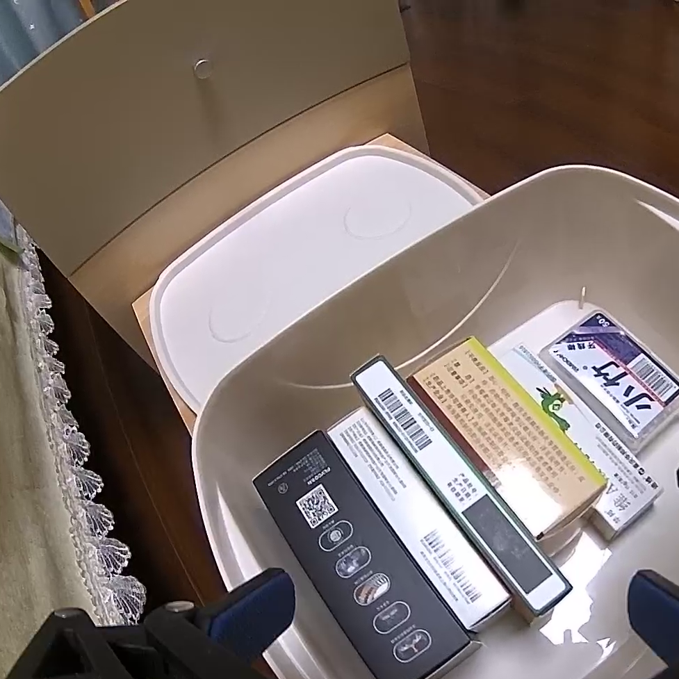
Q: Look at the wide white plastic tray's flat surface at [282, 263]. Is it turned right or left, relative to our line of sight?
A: left
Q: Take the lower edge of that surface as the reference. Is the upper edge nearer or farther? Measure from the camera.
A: farther
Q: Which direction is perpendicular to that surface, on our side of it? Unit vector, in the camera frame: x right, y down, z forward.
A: (-0.30, -0.56, -0.78)
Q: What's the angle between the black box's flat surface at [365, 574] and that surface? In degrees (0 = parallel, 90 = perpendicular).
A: 1°
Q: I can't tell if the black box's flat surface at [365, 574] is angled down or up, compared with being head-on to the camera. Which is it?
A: up
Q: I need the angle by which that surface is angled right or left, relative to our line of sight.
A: 17° left
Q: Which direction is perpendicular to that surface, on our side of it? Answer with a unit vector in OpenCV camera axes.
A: (-0.31, -0.55, -0.77)
